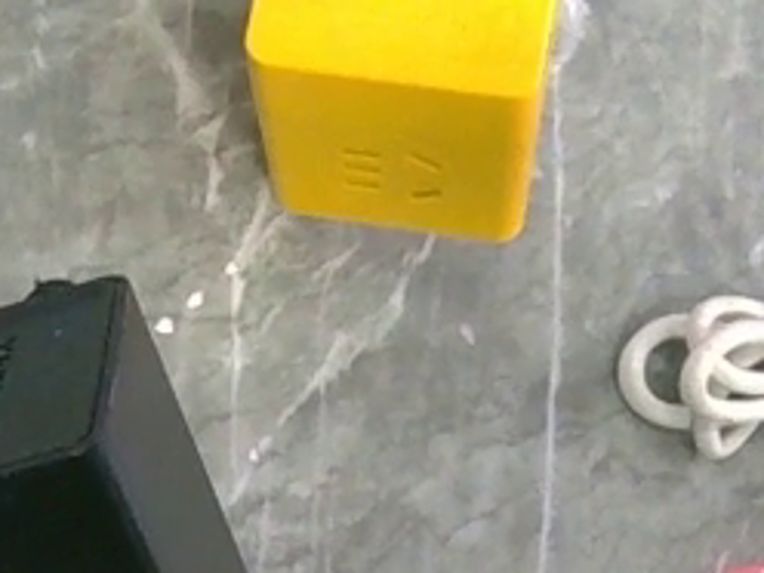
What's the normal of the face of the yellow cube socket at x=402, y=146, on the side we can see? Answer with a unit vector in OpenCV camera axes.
(-0.18, 0.88, -0.43)
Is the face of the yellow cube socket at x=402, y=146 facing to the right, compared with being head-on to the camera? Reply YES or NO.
NO
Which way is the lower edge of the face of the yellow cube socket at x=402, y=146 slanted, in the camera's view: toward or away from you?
Away from me
